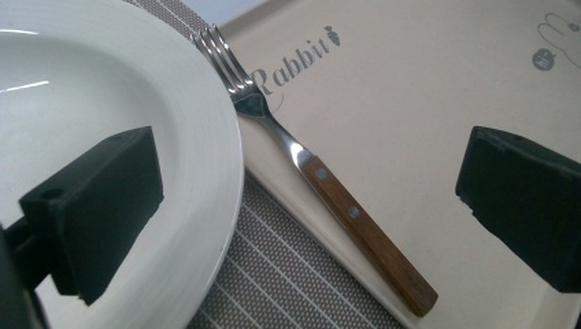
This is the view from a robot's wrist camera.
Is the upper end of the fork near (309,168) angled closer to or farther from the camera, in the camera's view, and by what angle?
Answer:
19° farther
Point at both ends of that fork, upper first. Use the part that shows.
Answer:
(195,34) and (429,310)
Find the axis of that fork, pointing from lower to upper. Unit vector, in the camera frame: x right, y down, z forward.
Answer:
(-0.61, -0.74, 0.29)
